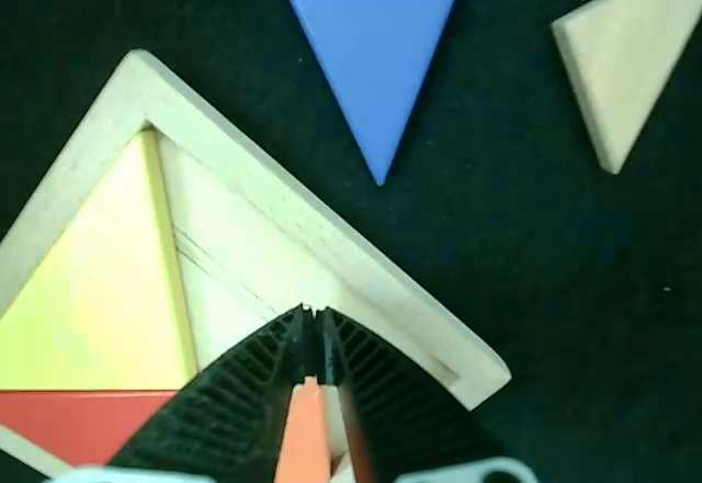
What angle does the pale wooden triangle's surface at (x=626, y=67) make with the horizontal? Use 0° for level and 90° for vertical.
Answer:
1°
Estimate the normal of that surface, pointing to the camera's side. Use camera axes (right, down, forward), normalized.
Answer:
[0.01, 0.36, -0.93]
